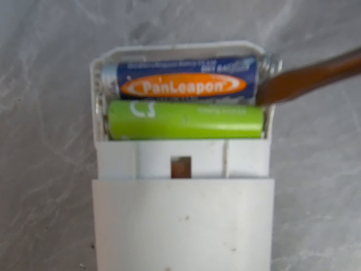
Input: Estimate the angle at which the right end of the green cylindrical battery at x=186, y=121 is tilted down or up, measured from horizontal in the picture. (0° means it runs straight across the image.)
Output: down by 1°
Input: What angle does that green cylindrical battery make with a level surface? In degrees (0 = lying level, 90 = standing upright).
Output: 12°
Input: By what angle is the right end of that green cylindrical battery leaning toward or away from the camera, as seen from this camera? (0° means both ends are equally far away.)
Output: toward by 2°
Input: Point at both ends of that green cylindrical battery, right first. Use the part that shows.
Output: x=263, y=123 and x=108, y=120
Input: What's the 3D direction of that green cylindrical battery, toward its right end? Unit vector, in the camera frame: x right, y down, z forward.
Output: x=1.00, y=0.01, z=-0.05
